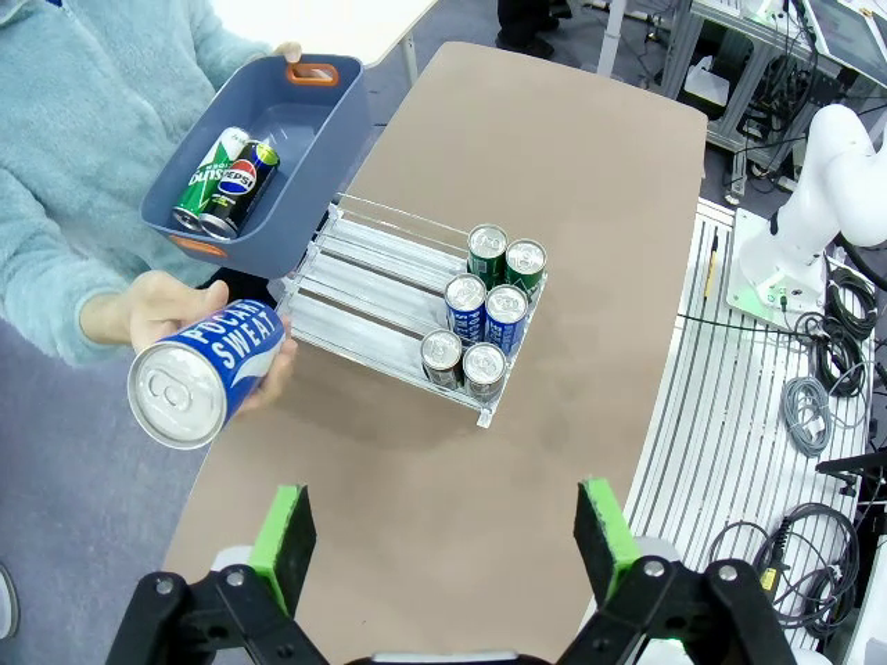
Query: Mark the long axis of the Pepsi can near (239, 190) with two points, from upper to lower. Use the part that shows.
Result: (268, 145) and (212, 236)
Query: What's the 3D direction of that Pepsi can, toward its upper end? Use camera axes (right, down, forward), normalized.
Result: x=0.33, y=-0.89, z=0.31
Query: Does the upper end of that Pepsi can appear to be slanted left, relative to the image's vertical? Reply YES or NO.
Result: NO
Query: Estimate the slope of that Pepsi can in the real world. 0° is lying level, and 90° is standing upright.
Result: 0°.
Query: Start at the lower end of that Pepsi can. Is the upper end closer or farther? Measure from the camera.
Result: Farther.
